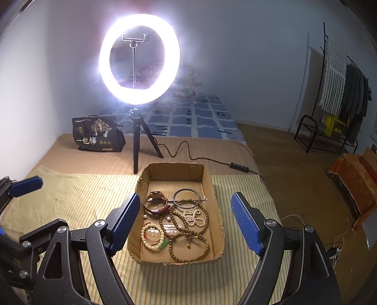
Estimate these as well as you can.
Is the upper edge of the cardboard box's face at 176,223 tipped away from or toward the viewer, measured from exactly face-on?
Away from the viewer.

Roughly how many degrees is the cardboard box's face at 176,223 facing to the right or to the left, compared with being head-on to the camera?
0°.

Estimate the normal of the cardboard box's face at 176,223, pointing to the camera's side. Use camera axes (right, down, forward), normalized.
x=0.05, y=-0.83, z=-0.56

